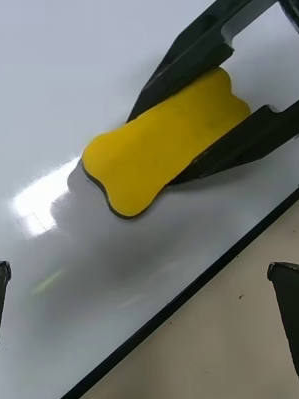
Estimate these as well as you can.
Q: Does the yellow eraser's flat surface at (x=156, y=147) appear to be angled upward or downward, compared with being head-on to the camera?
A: Up
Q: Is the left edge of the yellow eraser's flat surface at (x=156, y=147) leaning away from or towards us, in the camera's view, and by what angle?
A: Towards by 12 deg
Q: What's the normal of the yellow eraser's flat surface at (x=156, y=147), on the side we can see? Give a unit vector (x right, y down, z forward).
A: x=0.19, y=-0.09, z=-0.98
